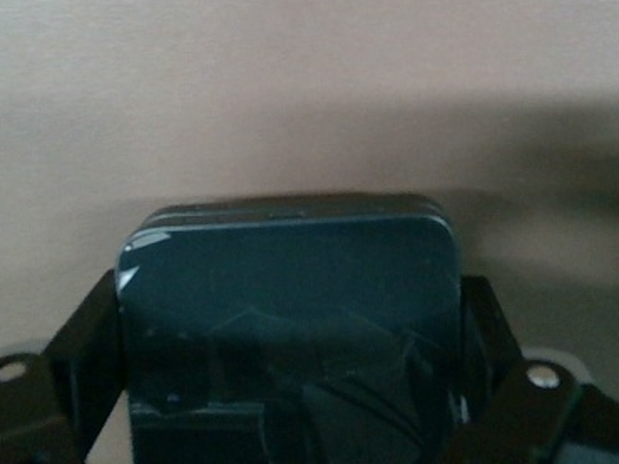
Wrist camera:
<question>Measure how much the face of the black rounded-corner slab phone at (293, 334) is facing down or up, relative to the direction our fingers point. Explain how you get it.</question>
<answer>Normal (right, down, forward): x=0.02, y=0.30, z=-0.95
Fingers: x=0.04, y=-0.36, z=0.93
Result: 4 degrees up</answer>
